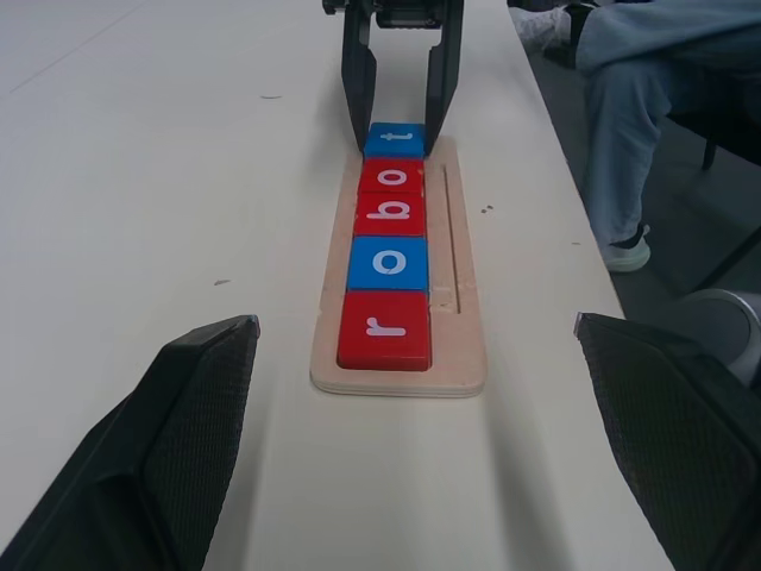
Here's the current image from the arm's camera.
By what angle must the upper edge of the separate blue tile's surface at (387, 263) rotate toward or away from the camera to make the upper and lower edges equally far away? turn it toward the camera by 48°
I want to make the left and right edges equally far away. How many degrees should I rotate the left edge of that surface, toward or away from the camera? turn it toward the camera by 1°
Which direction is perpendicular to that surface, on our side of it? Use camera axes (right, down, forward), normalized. [-0.02, -0.71, -0.70]
